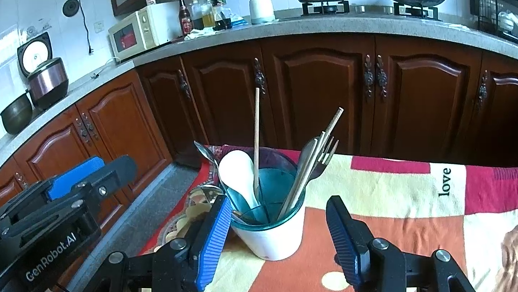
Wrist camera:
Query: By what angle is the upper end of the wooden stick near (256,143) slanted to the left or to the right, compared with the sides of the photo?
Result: to the right by 1°
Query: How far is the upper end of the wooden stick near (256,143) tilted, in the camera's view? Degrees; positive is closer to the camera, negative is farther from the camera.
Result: 4
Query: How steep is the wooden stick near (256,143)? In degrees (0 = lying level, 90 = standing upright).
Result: 58°
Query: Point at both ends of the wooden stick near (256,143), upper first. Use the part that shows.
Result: (257,87) and (255,198)
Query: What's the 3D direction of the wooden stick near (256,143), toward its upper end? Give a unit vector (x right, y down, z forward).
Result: [0.02, -1.00, -0.07]
